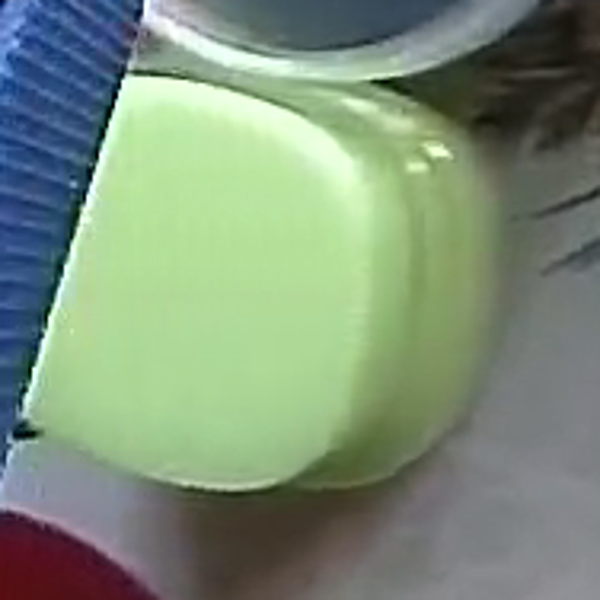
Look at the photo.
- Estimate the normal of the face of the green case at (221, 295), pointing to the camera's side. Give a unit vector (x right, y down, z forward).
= x=-0.33, y=0.09, z=-0.94
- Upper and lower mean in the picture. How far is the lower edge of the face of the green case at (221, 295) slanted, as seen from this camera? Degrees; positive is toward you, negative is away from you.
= -5
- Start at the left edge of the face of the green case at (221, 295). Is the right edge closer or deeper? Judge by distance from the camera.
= closer
